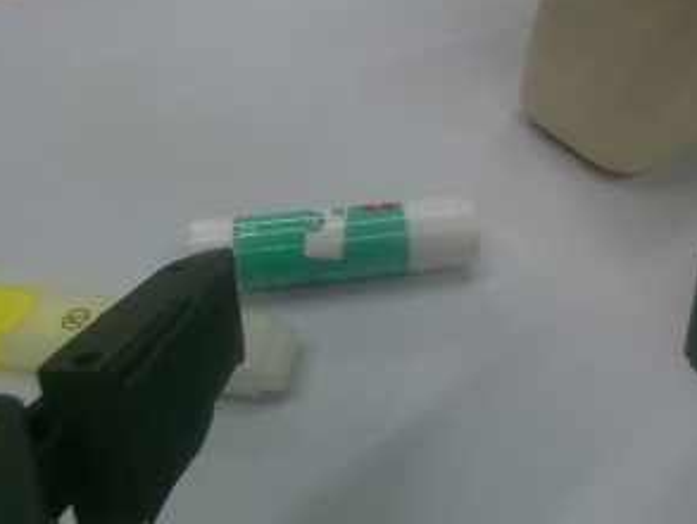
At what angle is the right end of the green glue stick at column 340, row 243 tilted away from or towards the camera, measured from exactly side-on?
2 degrees away
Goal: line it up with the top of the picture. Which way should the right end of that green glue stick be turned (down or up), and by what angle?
Turn it 5 degrees down
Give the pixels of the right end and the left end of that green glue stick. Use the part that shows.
column 479, row 232 and column 192, row 255
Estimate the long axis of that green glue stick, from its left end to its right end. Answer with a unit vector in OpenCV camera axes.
(1.00, -0.09, 0.05)
